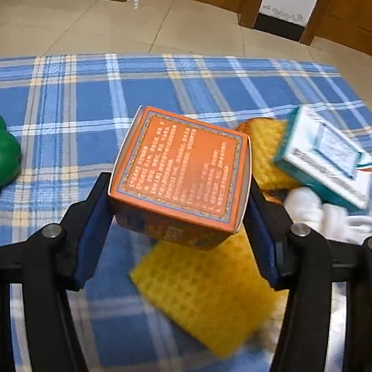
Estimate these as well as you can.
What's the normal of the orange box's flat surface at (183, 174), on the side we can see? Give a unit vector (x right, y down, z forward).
x=0.16, y=-0.35, z=-0.92
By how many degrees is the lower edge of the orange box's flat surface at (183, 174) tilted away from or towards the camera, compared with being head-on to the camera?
Towards the camera by 23°
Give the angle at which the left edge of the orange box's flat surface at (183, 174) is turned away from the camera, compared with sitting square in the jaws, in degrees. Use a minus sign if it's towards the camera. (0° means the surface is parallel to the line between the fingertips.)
-7
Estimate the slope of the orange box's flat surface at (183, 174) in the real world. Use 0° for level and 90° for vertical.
8°
